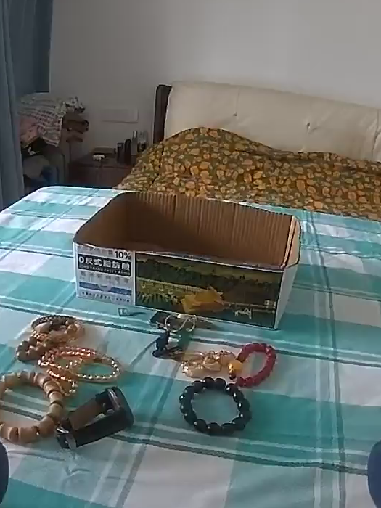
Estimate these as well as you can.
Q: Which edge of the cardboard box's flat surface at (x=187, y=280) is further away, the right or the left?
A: Left
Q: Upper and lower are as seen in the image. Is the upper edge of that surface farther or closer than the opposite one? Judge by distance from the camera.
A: Closer
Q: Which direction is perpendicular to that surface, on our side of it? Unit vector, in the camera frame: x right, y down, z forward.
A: [-0.21, 0.40, -0.89]
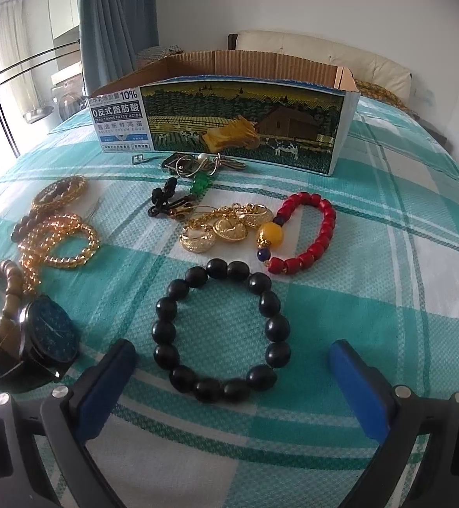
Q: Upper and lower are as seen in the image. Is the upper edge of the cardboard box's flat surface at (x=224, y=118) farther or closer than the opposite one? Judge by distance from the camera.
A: Closer
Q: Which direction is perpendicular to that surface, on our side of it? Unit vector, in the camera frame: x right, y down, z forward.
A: [-0.30, 0.77, -0.56]
